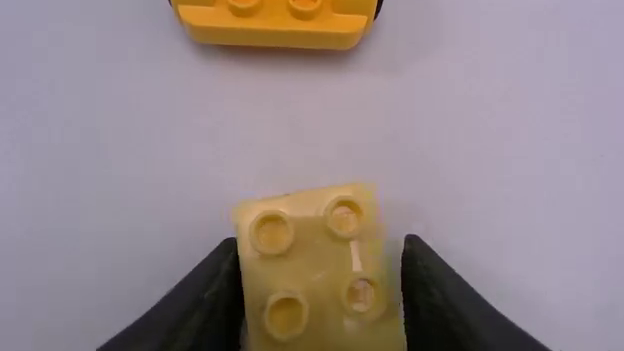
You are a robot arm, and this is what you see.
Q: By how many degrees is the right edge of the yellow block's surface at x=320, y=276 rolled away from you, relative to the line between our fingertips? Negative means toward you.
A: 9
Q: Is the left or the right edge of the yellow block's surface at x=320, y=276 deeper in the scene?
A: Right.
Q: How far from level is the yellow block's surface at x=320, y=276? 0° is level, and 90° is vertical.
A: 3°.
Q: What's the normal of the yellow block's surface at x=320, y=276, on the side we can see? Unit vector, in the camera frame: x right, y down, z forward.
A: x=0.12, y=-0.20, z=-0.97
